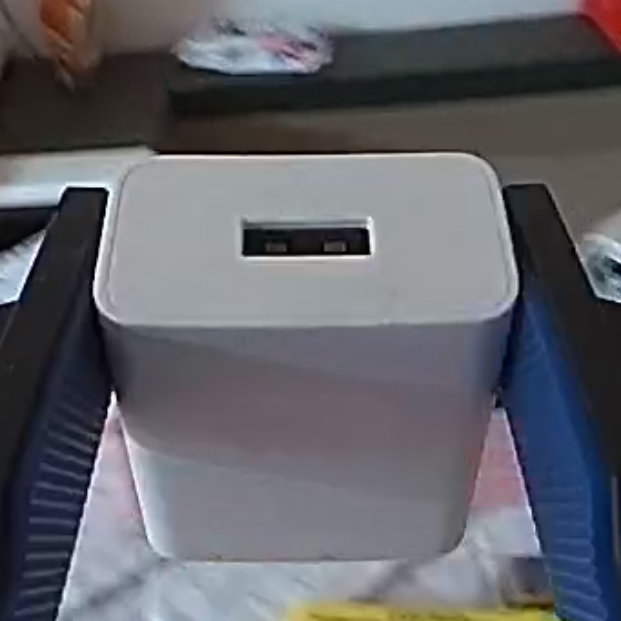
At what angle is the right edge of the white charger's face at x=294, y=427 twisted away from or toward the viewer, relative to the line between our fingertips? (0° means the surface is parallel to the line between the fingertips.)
1° toward the viewer
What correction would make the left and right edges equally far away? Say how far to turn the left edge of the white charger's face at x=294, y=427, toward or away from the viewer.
0°
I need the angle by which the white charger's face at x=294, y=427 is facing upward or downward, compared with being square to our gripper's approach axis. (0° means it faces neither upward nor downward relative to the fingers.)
9° downward
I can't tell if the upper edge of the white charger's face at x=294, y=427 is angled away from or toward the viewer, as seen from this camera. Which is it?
toward the viewer
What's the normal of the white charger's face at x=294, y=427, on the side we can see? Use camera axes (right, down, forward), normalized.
x=0.01, y=0.69, z=-0.72
